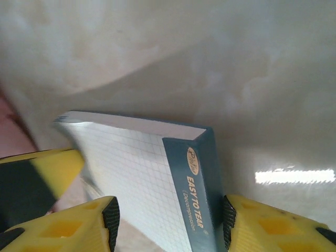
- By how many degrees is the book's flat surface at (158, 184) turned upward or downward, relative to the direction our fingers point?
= 5 deg downward.
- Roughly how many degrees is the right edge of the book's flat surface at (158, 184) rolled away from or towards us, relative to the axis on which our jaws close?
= 43 deg towards us.
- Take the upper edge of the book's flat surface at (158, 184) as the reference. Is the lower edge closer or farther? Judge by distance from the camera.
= Farther.
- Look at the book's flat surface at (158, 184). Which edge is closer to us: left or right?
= The right edge.
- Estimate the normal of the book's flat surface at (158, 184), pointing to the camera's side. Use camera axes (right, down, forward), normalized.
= (-0.68, 0.36, -0.63)
